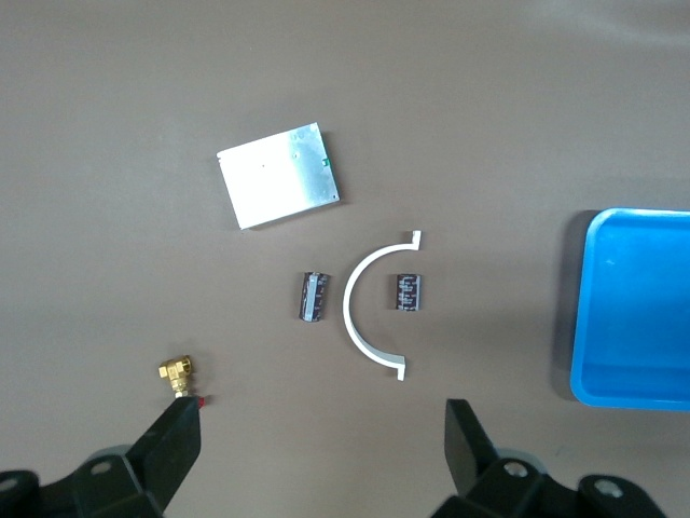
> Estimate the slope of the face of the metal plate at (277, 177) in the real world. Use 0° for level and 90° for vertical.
2°
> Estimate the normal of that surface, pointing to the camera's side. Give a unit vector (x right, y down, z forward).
[-0.01, 0.11, -0.99]
